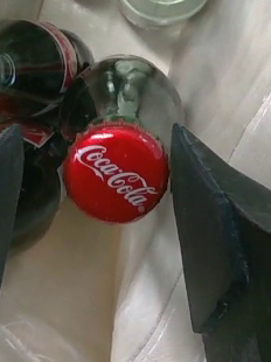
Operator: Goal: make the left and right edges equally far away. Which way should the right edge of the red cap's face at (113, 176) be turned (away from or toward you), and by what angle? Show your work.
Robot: Normal (right, down, forward): [-0.02, 0.28, -0.96]
Result: turn it away from me by 4°
